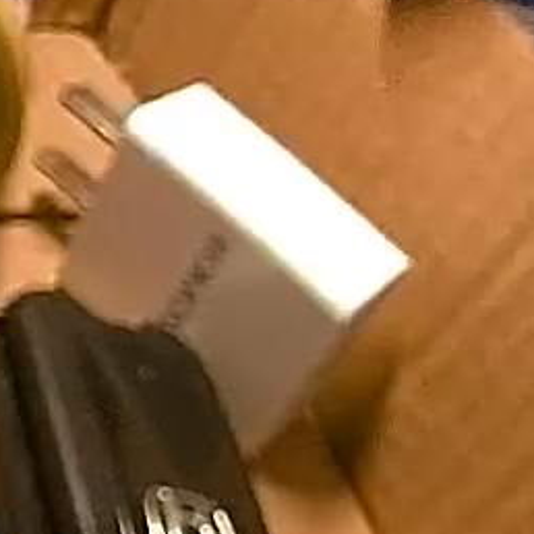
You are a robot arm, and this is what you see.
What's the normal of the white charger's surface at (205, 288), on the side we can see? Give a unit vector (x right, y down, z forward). (-0.35, 0.27, -0.89)
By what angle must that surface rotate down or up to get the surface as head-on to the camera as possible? Turn it 18° up
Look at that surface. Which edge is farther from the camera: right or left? The left edge
